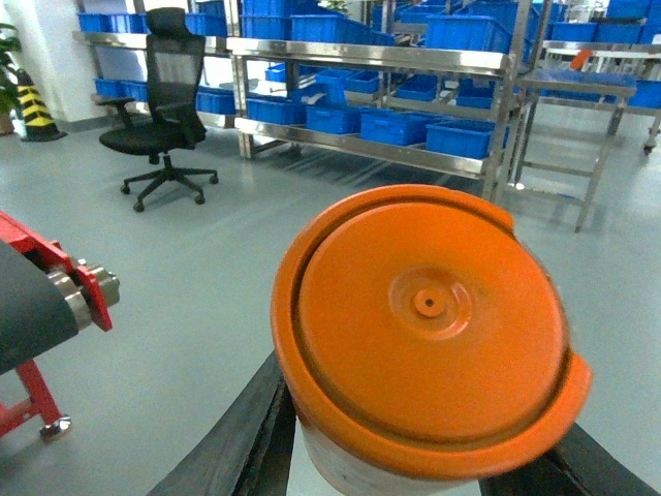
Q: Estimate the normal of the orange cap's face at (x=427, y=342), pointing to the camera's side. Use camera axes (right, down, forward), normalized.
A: (0.00, -0.24, -0.97)
